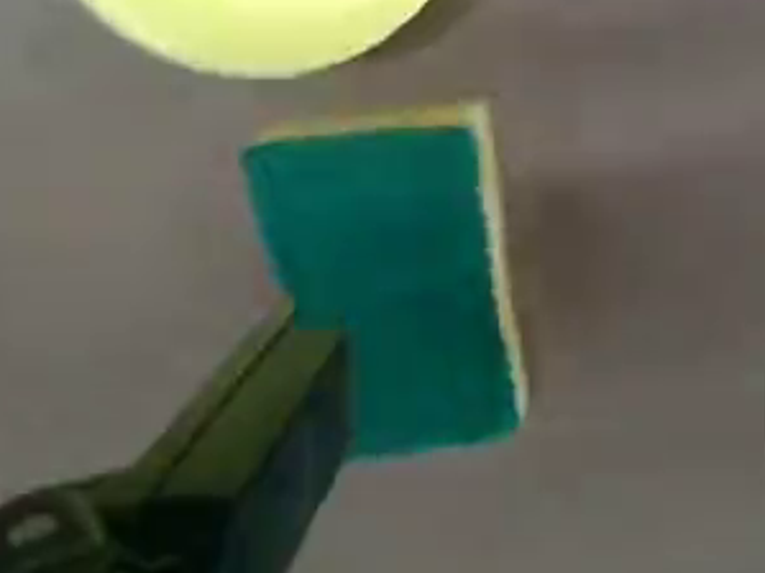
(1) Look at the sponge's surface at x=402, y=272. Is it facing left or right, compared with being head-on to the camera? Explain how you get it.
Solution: Normal (right, down, forward): (-0.22, 0.40, -0.89)
Result: left
